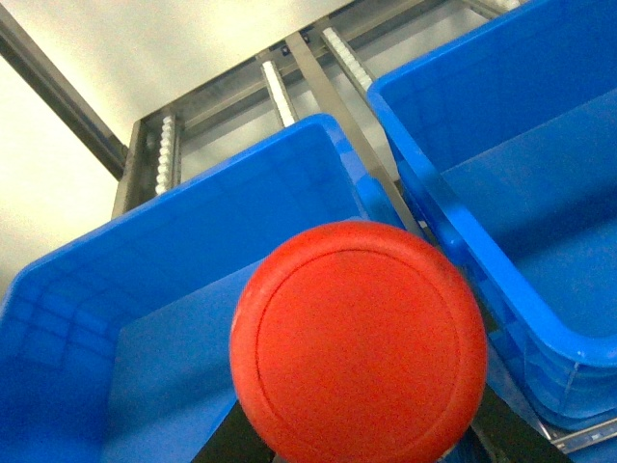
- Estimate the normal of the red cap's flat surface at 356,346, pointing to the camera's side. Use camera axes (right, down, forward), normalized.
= (0.00, -0.12, -0.99)
